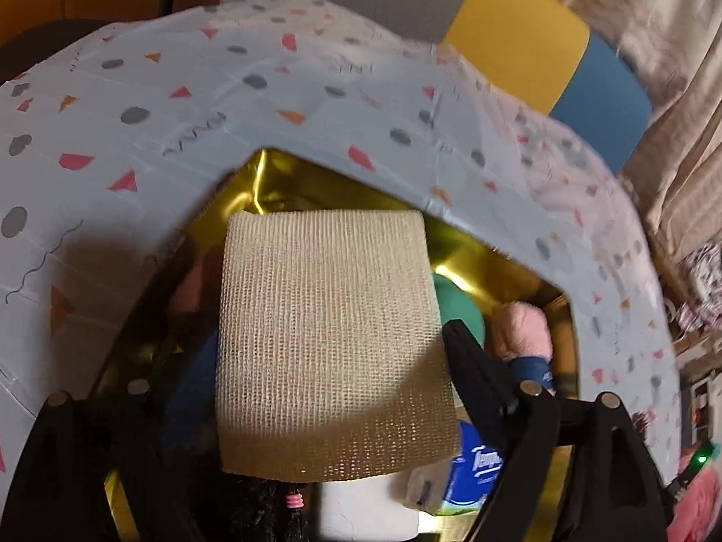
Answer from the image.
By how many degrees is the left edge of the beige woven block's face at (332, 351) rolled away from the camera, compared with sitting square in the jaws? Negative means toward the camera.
-2
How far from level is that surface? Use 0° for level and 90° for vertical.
15°
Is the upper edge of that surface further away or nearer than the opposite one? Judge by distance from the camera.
further away
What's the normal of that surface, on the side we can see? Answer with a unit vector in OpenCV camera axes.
x=0.13, y=-0.44, z=-0.89
